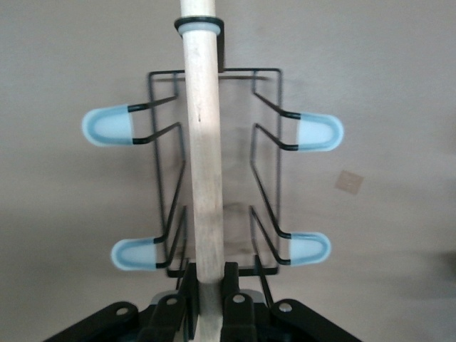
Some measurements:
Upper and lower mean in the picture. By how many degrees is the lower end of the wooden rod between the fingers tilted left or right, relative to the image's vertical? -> Right by 2°
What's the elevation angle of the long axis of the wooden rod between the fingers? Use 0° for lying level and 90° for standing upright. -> 1°
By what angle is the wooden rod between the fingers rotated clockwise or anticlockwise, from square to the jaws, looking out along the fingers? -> 0°
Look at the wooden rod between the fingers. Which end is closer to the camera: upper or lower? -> Upper
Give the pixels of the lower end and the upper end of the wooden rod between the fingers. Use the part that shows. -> (211, 341) and (201, 30)
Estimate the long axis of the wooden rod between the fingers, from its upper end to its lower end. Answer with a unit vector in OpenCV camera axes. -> (0.02, 0.99, 0.16)
